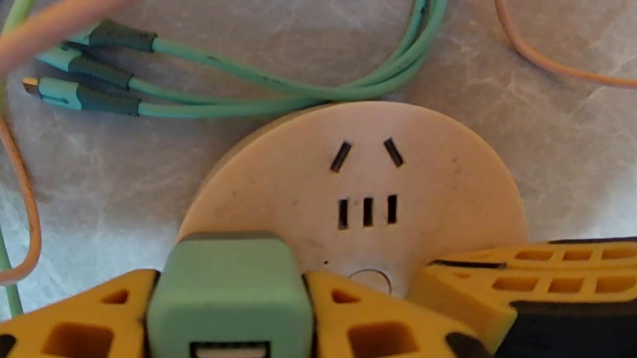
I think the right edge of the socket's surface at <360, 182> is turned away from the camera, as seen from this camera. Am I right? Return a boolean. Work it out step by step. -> Normal (right, down, forward): [0.18, 0.13, -0.97]
Result: true
